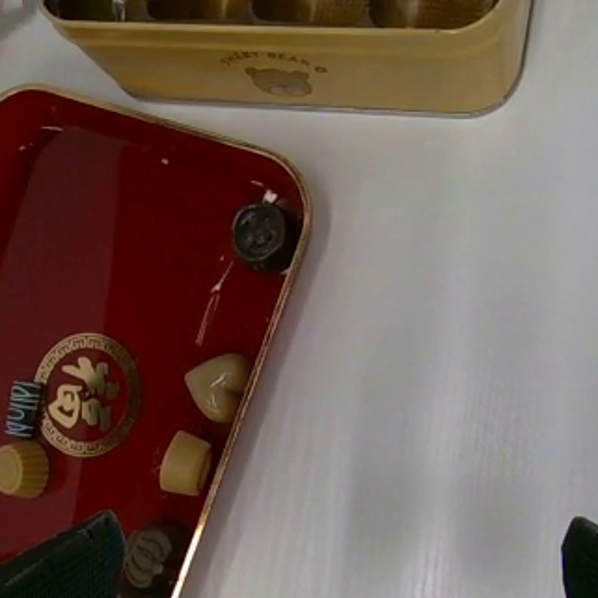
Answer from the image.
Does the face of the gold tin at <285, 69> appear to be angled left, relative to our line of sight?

yes

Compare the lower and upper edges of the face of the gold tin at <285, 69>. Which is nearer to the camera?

the upper edge

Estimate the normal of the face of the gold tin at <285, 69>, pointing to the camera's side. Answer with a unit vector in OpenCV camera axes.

x=-0.18, y=0.97, z=-0.18

